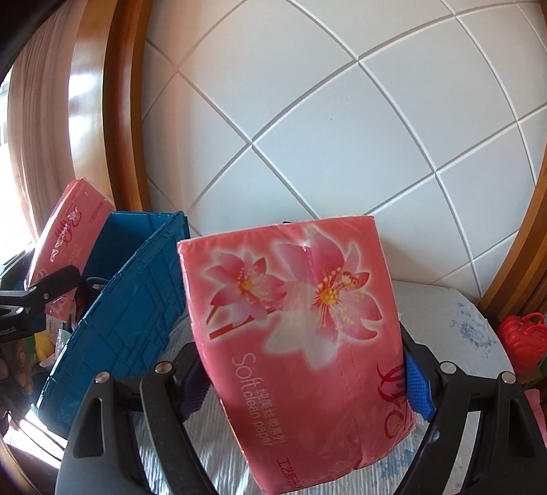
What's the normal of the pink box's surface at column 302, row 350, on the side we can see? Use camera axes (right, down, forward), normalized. [0.10, -0.26, -0.96]
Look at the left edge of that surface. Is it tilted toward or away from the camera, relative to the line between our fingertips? toward
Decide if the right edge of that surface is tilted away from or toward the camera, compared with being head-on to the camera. away
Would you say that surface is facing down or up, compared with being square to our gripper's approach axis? up
